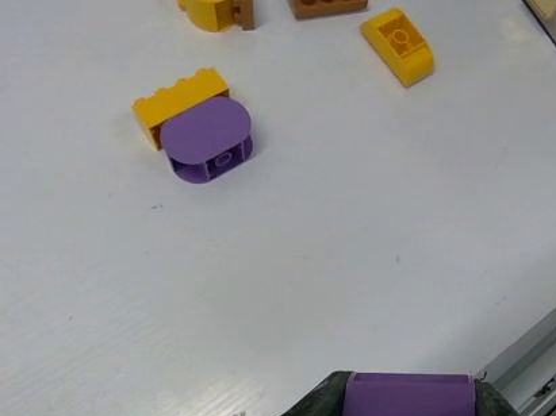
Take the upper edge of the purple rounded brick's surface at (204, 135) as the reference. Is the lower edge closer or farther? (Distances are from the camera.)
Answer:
Closer
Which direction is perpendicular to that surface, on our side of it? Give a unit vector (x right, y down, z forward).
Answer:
[0.04, -0.37, -0.93]
